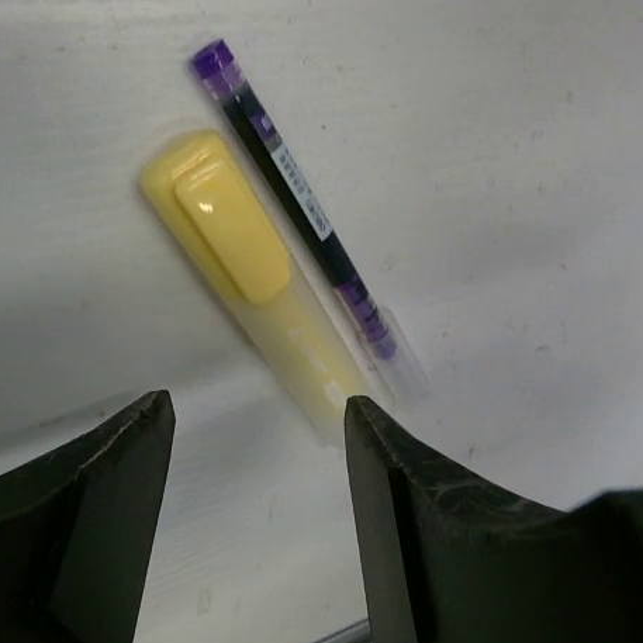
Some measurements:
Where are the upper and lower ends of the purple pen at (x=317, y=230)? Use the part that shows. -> (x=206, y=46) and (x=417, y=400)
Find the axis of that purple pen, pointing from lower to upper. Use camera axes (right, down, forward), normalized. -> [-0.44, -0.65, -0.61]
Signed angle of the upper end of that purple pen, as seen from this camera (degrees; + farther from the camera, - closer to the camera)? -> -34
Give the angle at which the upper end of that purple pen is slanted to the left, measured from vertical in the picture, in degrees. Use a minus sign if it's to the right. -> 31
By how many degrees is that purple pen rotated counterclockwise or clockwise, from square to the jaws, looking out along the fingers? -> counterclockwise by 29°
